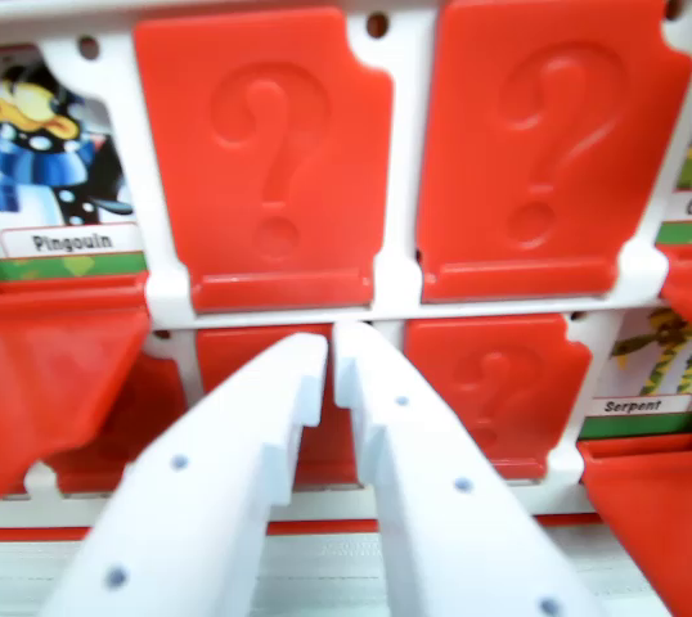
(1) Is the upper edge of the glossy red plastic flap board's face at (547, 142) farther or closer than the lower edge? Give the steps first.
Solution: Normal (right, down, forward): (0.09, 0.53, -0.84)
Result: closer
